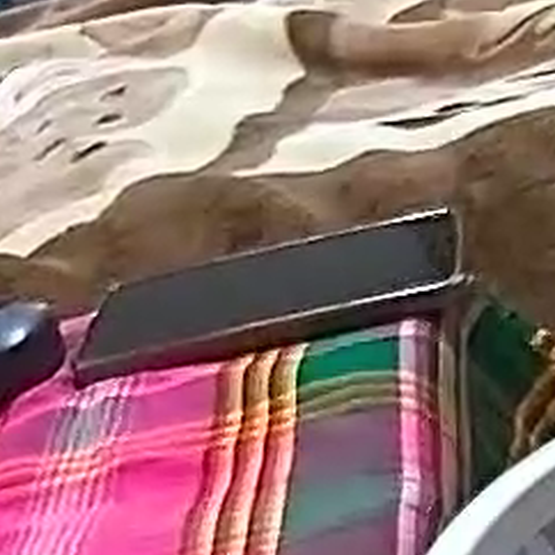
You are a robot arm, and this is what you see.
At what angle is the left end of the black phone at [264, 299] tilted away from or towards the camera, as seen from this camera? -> Away from the camera by 13°.
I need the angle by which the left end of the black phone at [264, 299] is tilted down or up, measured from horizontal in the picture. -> Down by 13°.
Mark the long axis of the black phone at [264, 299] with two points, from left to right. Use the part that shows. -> [65, 346] and [464, 257]
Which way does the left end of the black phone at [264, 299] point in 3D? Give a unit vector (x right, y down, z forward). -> x=-0.96, y=0.20, z=0.22
